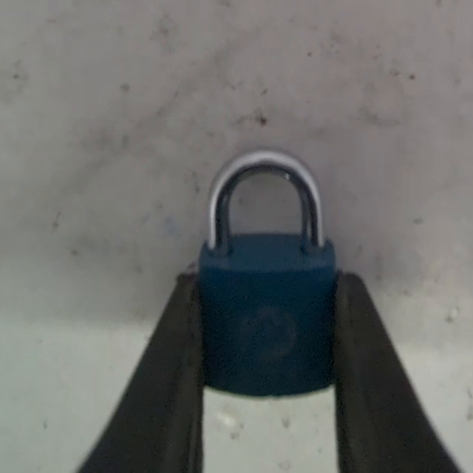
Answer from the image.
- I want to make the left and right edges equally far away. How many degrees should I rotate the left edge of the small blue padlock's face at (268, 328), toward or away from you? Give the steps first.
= Normal (right, down, forward): (-0.07, 0.42, -0.91)
Result: turn it toward me by 1°
